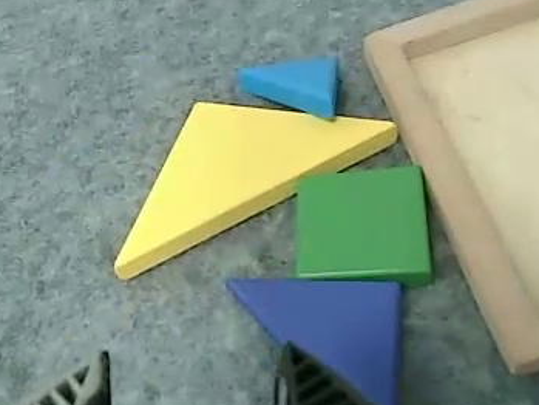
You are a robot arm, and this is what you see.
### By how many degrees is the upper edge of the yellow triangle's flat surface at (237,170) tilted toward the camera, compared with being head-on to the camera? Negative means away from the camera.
-38

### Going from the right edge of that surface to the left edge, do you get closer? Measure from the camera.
no

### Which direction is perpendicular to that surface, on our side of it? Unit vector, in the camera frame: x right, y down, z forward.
[-0.17, -0.57, -0.80]

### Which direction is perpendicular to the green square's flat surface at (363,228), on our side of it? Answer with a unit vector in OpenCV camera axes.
[-0.20, -0.56, -0.80]

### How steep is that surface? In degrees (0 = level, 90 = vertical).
1 degree

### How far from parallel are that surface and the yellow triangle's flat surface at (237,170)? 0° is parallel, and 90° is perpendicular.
2 degrees

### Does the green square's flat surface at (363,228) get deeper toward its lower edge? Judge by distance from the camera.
no

